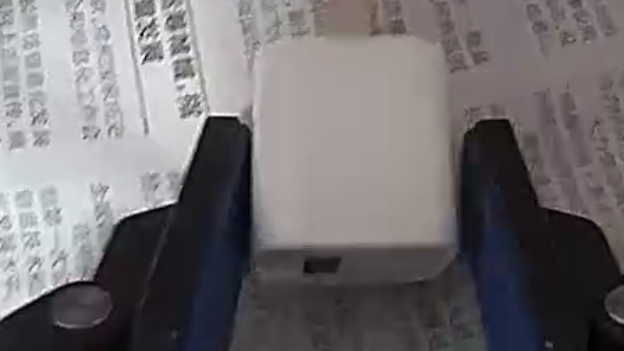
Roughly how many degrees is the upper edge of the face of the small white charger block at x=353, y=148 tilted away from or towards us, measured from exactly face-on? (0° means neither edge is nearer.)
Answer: away from us by 14°
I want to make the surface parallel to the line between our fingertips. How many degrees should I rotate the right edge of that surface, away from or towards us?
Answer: turn it towards us by 4°
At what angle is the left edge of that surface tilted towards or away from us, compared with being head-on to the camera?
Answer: towards us by 5°
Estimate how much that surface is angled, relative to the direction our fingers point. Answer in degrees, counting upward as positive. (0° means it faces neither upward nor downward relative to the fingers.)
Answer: 45
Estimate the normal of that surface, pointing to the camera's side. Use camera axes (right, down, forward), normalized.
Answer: (0.03, -0.22, -0.98)
